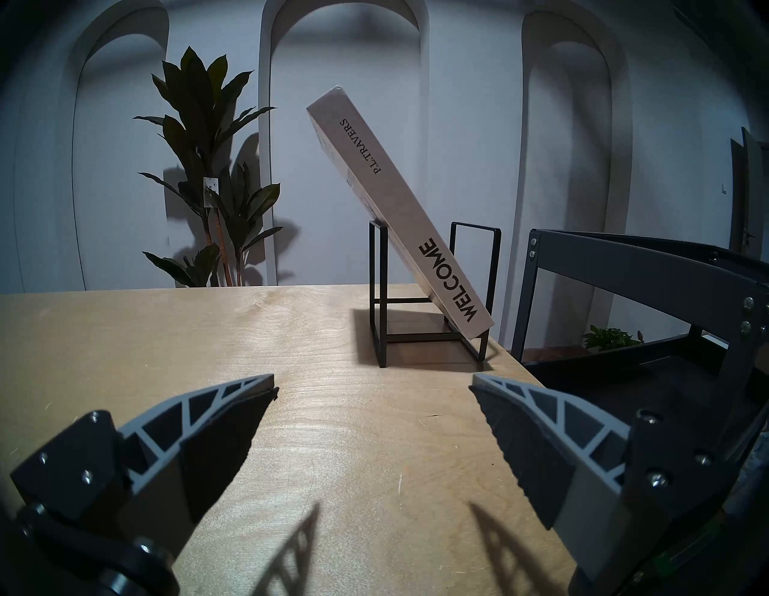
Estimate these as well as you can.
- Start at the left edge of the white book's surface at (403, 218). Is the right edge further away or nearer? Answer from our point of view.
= Further away
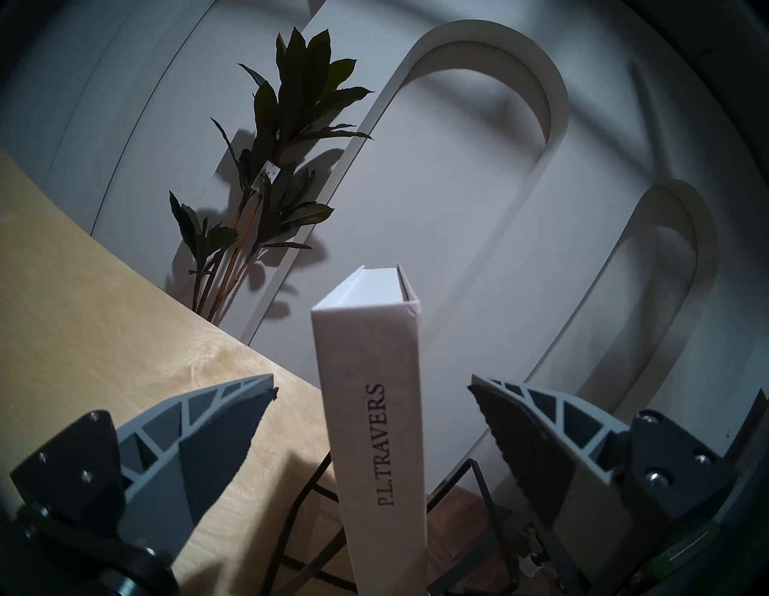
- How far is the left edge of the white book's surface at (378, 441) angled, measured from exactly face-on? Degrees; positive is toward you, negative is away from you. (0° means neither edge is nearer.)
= -4
